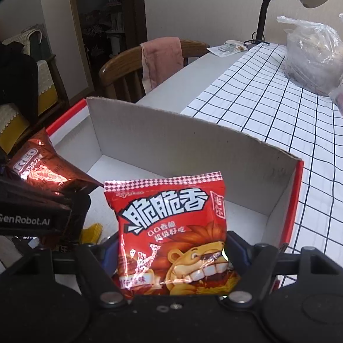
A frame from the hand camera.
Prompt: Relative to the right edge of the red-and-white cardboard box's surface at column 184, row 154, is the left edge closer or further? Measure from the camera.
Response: further

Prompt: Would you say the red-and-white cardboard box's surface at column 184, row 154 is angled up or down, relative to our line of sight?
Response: down

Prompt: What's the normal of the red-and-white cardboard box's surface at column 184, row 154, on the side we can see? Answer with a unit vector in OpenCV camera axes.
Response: [-0.47, 0.63, -0.62]

